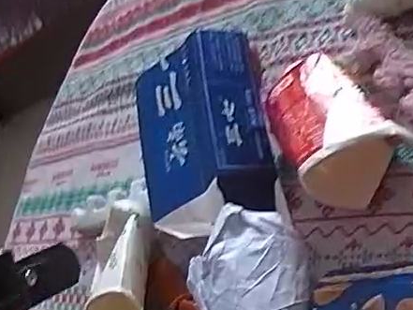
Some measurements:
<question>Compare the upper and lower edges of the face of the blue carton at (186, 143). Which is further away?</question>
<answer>the upper edge</answer>
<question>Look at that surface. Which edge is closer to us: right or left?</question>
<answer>the right edge</answer>
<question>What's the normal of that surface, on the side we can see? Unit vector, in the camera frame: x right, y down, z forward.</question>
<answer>(-0.70, -0.28, -0.65)</answer>
